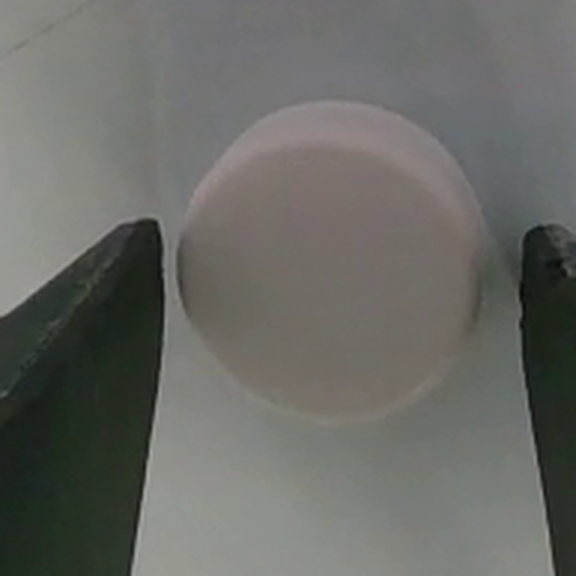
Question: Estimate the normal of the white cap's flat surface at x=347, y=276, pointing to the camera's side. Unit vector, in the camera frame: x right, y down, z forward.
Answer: (-0.17, 0.34, -0.93)

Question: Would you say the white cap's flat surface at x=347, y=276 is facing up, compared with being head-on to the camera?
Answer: No

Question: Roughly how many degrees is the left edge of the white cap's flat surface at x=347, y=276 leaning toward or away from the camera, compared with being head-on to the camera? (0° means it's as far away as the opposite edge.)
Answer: 7 degrees away

